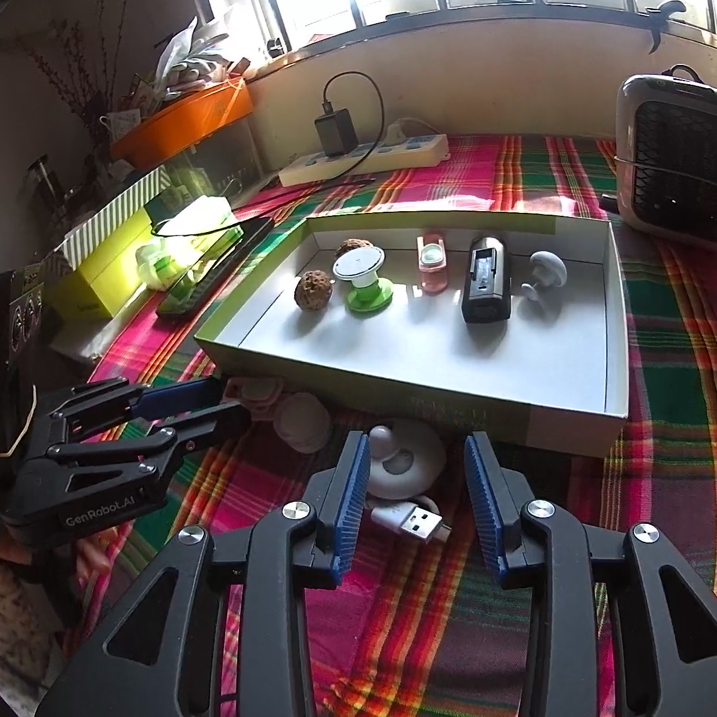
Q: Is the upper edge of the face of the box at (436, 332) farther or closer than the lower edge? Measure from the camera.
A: farther
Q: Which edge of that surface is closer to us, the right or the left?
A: right
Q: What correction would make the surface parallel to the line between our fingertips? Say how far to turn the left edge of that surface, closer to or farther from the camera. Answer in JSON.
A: {"turn": "closer", "degrees": 12}
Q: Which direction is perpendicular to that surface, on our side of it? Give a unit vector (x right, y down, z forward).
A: [-0.32, -0.63, -0.71]
